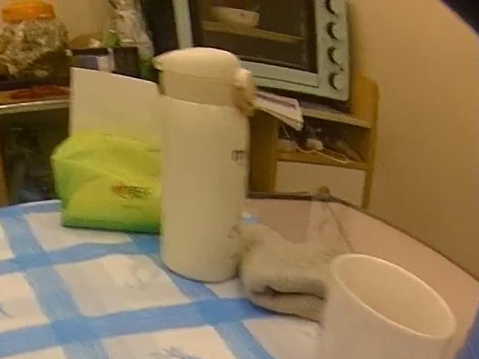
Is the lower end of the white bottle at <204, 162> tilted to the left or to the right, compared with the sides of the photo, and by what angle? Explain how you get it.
Ends: lower <195, 279>; upper <204, 47>
Result: 2 deg left

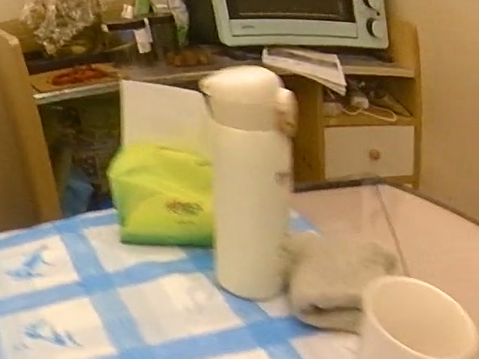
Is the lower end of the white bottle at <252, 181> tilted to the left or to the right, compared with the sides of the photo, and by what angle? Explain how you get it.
Ends: lower <246, 298>; upper <247, 65>
Result: 0 deg

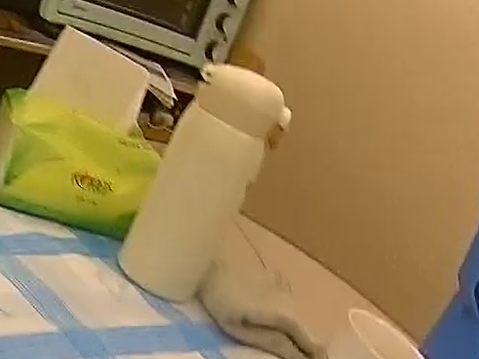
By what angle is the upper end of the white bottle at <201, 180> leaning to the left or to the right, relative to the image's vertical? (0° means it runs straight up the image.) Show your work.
Ends: upper <248, 69>; lower <150, 292>
Result: 24 deg right

